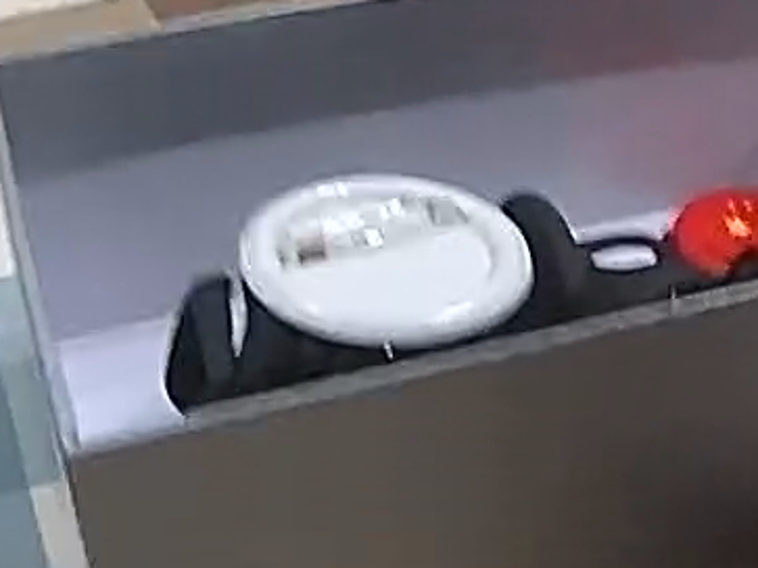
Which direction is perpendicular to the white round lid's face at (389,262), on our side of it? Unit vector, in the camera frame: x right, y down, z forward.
[0.07, -0.78, -0.62]
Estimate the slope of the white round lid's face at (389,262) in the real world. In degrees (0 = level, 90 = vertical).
3°.
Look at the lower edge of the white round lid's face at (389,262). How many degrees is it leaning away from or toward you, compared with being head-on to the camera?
Toward me by 53°.
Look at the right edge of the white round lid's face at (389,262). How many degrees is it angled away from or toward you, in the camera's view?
Away from me by 7°.
